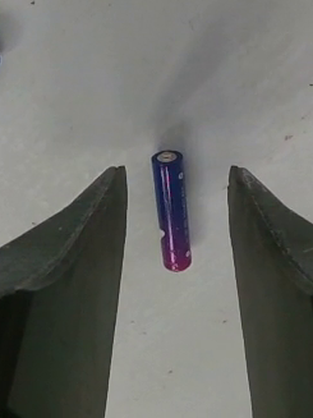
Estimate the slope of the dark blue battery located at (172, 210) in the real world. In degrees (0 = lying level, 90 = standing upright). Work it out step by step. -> Ends: upper (165, 151); lower (179, 271)
Axis, lower to upper (right, down, forward): x=-0.11, y=-0.84, z=-0.53
Up: x=0.04, y=0.53, z=-0.84
Result: 1°
